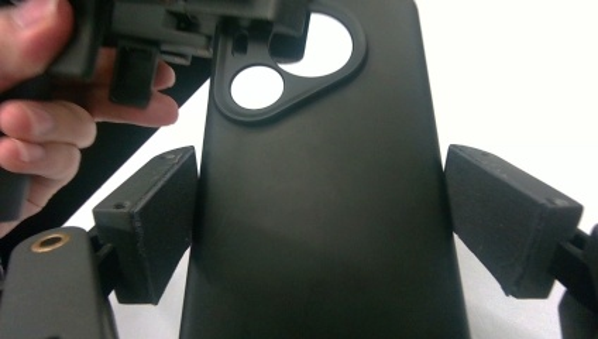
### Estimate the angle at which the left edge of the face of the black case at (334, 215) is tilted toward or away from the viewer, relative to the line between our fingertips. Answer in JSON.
{"direction": "away", "degrees": 1}

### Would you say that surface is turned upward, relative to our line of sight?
Yes.

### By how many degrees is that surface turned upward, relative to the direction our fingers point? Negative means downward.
38

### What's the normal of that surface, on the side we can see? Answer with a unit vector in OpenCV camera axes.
(0.00, -0.34, -0.94)

